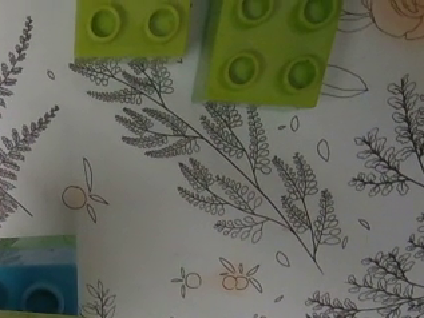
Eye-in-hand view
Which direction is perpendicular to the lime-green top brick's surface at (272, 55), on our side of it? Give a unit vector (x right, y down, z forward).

(0.22, 0.04, -0.97)

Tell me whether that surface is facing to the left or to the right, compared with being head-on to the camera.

right

